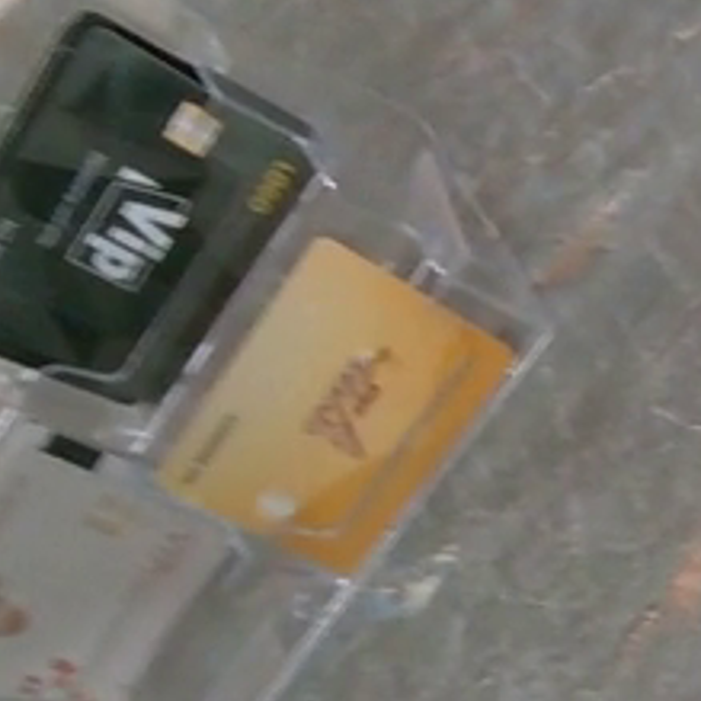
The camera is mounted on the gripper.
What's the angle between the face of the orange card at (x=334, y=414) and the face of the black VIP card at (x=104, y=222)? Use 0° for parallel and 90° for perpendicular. 2°.
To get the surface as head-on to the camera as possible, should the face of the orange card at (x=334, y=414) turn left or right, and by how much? Turn it 9° right.
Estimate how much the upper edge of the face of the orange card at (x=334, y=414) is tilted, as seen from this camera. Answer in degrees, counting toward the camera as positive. 29
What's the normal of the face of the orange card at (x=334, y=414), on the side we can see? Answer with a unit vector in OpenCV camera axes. [-0.14, 0.43, -0.89]
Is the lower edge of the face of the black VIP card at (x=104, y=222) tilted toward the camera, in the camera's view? No.
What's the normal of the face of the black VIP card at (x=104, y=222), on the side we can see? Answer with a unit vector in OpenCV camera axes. [-0.11, 0.46, -0.88]
